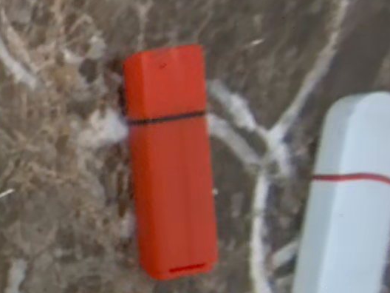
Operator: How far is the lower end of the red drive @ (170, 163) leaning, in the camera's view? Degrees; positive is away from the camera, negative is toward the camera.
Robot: 7
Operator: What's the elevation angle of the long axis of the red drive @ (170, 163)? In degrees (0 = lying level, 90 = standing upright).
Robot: 1 degree
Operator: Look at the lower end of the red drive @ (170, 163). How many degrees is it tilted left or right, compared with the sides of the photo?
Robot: 6 degrees right
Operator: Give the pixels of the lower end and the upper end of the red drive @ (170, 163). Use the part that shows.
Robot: (182, 280) and (157, 48)
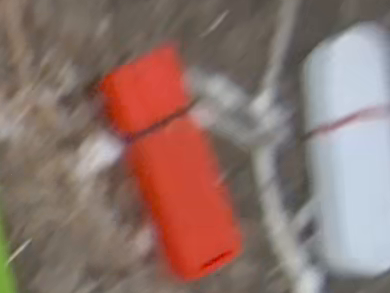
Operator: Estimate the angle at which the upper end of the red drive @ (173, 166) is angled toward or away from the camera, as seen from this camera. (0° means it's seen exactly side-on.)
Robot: 7 degrees toward the camera
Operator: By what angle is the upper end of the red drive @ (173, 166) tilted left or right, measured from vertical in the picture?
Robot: 20 degrees left
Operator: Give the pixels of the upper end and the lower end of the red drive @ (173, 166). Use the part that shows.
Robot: (134, 60) and (213, 274)
